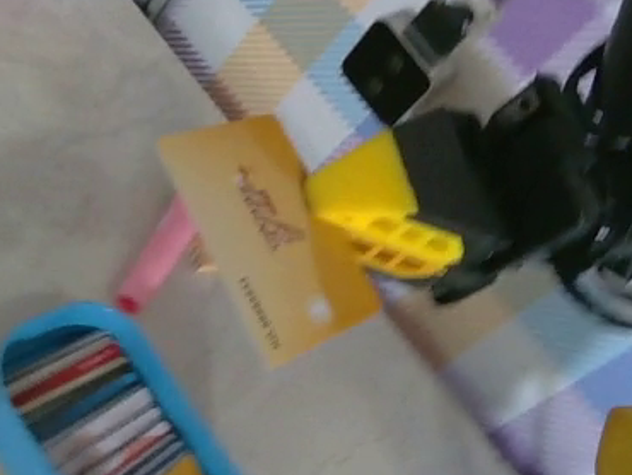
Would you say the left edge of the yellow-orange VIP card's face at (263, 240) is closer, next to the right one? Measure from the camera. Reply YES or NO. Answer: YES
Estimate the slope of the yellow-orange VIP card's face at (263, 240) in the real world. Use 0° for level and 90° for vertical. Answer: 19 degrees.
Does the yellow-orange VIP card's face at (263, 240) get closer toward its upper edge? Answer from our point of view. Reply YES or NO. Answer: NO
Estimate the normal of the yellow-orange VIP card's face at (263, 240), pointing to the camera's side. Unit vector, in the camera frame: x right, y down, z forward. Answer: x=0.50, y=-0.41, z=-0.76
